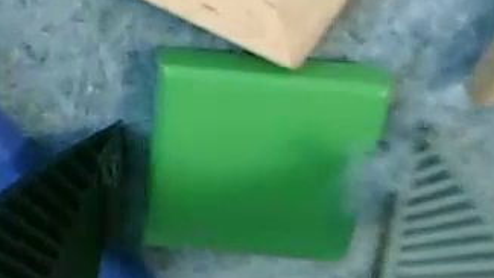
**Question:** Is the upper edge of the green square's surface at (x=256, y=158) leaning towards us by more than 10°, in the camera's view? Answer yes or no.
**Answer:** Yes

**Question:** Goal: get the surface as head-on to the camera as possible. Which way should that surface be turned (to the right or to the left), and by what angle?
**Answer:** Turn it 6° left

